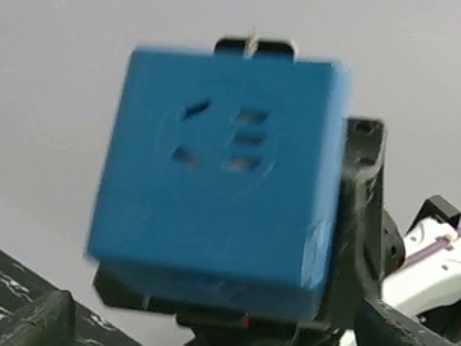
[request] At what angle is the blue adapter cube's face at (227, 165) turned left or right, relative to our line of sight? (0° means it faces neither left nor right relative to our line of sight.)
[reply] 8 deg left.
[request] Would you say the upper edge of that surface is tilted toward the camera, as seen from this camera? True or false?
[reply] False.
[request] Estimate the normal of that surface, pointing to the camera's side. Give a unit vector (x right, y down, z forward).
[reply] x=-0.12, y=-0.38, z=-0.92
